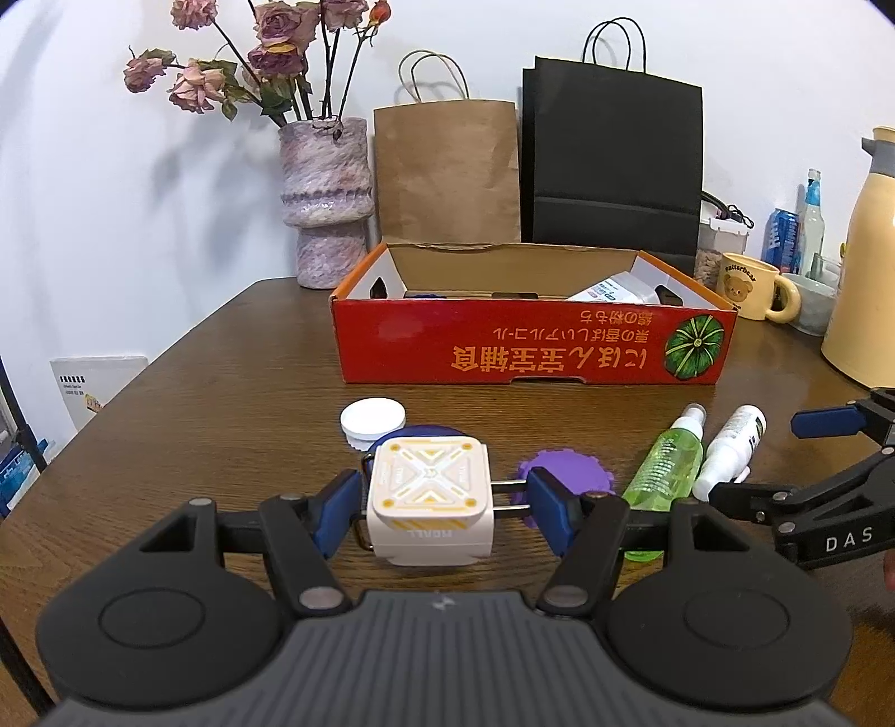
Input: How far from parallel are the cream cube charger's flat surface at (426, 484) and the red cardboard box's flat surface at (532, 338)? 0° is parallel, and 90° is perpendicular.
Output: 90 deg
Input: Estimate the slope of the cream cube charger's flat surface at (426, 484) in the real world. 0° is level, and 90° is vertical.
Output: 3 deg
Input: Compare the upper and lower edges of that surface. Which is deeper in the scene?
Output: upper
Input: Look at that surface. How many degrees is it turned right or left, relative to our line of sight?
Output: left by 5 deg
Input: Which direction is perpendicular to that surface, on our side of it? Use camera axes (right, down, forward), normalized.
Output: x=-0.03, y=-0.87, z=-0.50
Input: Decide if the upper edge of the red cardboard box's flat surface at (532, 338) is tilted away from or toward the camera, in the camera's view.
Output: toward
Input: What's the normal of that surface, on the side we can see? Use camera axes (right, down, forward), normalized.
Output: x=-0.02, y=0.50, z=-0.87
